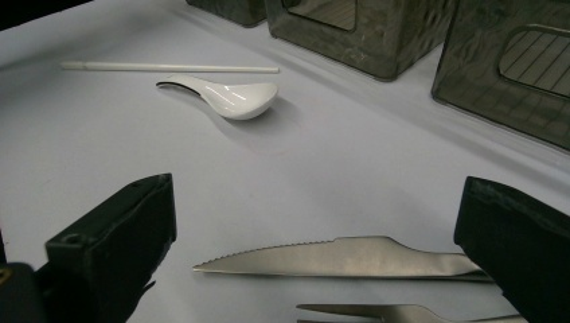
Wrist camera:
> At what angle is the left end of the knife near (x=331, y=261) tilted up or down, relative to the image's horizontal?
0 deg
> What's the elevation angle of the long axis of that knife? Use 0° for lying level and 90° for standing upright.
1 deg
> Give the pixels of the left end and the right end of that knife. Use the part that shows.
(x=194, y=261) and (x=487, y=260)
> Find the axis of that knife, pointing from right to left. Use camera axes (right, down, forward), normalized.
x=-0.99, y=0.05, z=0.15
